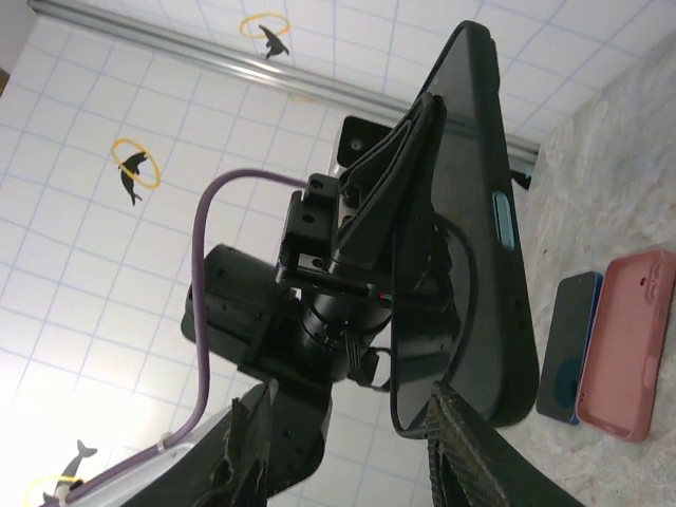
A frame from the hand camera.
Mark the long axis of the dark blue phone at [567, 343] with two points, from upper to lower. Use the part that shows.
[579, 269] and [554, 419]
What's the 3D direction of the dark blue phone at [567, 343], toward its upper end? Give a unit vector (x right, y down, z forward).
[0.28, -0.94, 0.21]
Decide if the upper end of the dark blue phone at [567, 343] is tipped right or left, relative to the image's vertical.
Right.
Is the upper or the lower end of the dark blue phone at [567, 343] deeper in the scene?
The upper end.
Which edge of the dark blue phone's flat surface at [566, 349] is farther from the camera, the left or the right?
The left edge.
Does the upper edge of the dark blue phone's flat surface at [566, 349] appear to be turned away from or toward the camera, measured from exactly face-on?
Away from the camera.
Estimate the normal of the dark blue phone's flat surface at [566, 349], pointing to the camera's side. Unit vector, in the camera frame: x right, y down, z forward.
[-0.96, -0.28, 0.03]
